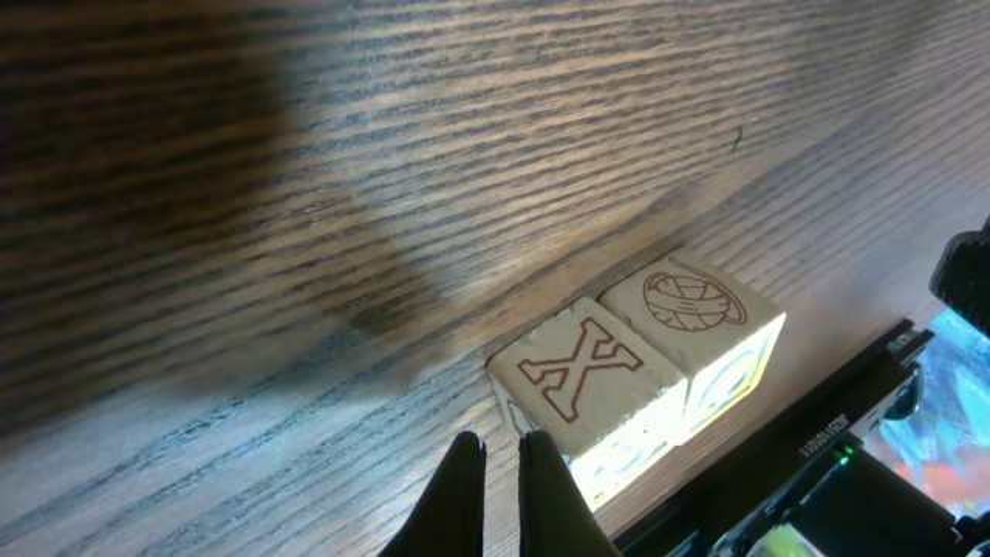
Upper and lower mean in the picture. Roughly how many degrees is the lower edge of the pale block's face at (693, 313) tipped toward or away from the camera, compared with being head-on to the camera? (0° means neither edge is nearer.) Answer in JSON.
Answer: {"direction": "toward", "degrees": 40}
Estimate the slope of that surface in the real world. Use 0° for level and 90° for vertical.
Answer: 85 degrees
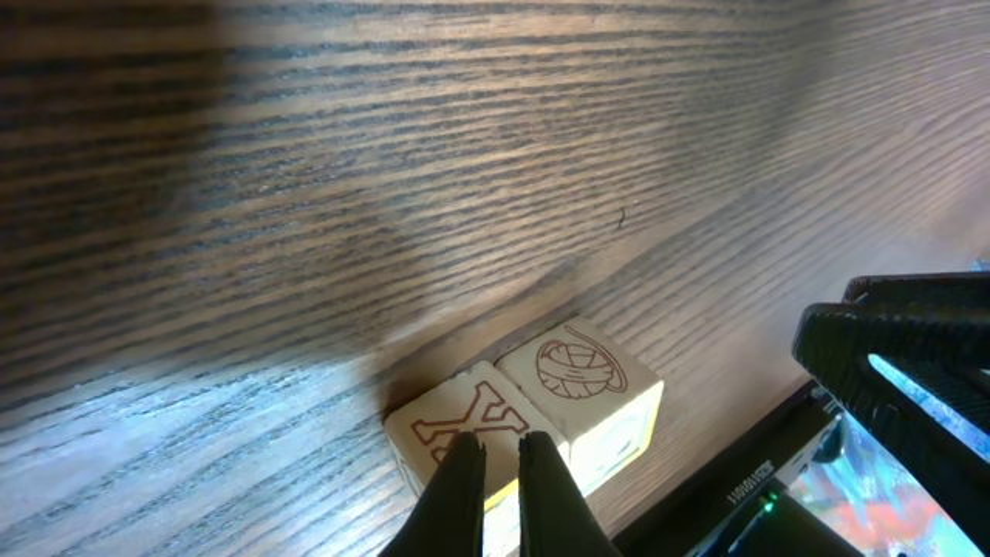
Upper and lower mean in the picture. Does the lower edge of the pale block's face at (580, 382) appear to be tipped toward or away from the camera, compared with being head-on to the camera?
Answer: toward
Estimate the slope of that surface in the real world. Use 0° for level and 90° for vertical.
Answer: 87 degrees
